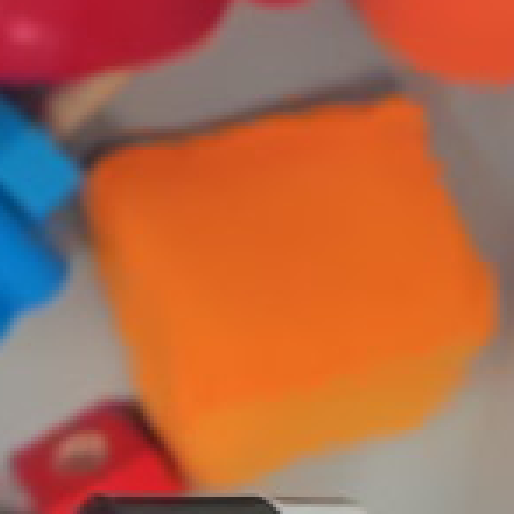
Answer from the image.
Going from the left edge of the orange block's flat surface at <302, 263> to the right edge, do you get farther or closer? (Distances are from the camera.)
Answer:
farther
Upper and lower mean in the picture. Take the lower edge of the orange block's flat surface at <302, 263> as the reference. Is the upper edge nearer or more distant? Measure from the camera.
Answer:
more distant
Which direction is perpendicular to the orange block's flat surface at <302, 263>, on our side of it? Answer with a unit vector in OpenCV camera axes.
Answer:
[0.46, -0.27, -0.85]
